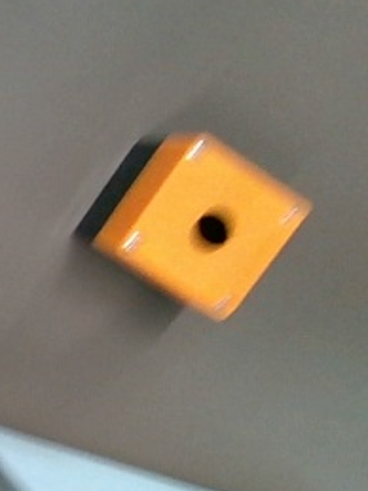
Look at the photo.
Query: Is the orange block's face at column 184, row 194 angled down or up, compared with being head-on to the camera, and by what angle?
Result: 5 degrees down
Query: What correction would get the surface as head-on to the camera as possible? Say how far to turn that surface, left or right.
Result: turn it 29 degrees left
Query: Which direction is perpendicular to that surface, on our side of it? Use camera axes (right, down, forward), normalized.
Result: x=0.49, y=0.14, z=-0.86
